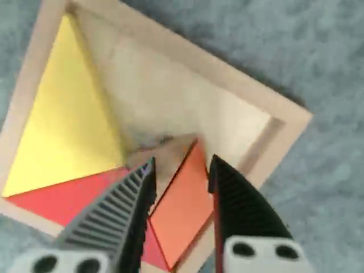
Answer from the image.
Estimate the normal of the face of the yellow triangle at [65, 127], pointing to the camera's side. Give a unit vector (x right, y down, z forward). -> (-0.05, 0.33, -0.94)
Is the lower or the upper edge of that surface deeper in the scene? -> The lower edge
